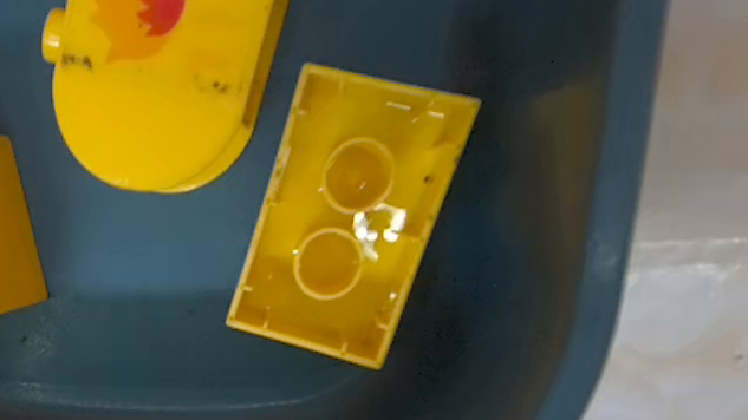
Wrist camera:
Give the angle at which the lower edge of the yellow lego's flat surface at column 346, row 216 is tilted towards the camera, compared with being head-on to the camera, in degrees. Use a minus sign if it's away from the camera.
0
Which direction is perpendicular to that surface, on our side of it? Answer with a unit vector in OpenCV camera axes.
x=0.02, y=-0.01, z=-1.00
